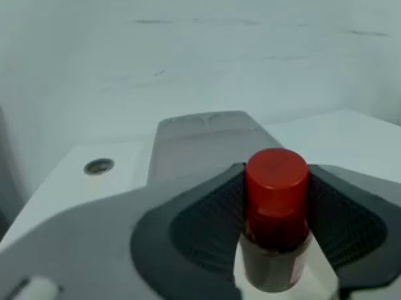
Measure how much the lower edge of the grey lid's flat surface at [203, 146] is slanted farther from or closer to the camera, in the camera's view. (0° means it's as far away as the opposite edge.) closer by 62 deg
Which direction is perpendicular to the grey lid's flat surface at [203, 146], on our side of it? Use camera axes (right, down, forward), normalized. [-0.10, -0.87, -0.49]
